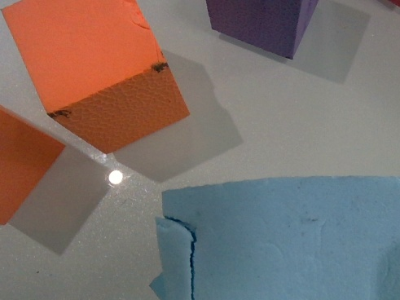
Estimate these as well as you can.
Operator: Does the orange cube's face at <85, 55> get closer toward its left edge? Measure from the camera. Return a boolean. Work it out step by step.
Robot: Normal (right, down, forward): (-0.16, -0.31, -0.94)
Result: False
